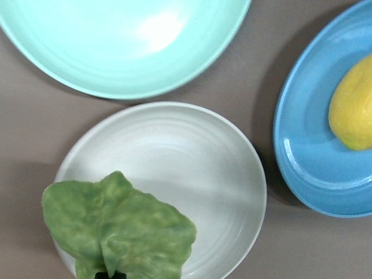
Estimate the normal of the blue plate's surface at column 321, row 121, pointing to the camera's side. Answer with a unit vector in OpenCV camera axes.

x=0.33, y=0.17, z=-0.93

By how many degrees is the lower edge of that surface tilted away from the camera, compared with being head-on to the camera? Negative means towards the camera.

11

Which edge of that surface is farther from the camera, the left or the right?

The right edge.

